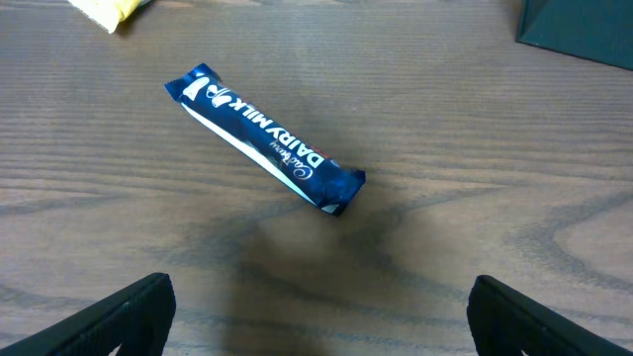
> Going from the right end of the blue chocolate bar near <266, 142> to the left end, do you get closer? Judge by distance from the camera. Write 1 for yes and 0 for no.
0
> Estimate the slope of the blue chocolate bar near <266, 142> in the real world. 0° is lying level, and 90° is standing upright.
1°.
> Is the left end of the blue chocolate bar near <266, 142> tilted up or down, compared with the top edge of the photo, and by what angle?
Up by 37°.
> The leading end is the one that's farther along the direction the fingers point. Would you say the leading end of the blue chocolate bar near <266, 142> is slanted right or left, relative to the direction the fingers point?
Left.
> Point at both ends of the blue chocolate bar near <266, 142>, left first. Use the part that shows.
<174, 72> and <348, 205>
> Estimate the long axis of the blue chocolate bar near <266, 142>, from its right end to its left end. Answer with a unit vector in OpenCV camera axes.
(-0.77, -0.59, 0.24)
